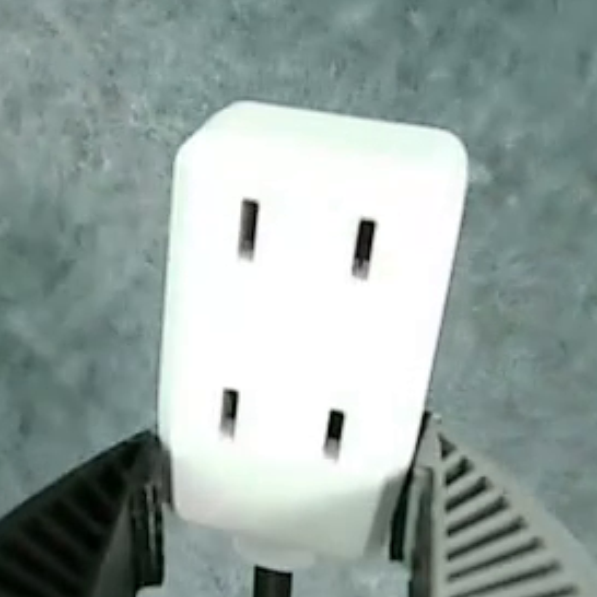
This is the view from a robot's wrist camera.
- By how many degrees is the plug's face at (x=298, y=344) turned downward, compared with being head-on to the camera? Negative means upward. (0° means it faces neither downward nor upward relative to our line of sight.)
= 29
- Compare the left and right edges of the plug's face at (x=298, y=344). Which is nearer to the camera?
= right
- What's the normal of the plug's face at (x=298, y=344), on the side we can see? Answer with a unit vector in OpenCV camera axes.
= (-0.15, 0.43, -0.89)
